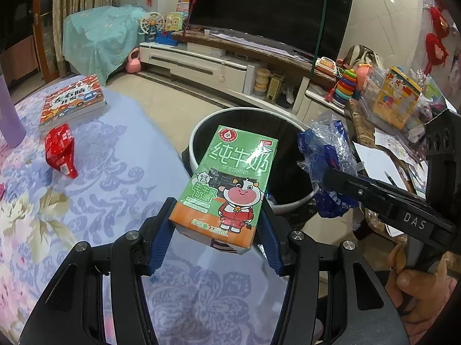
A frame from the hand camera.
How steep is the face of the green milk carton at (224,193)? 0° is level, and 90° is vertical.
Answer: 7°.
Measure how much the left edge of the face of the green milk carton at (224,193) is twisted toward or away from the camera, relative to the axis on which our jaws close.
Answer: 3° away.
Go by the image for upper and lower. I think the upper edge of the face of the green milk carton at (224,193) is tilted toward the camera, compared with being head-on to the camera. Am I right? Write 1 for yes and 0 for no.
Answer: 0
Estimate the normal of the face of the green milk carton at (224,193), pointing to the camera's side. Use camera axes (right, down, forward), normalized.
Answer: (0.04, -0.56, -0.83)
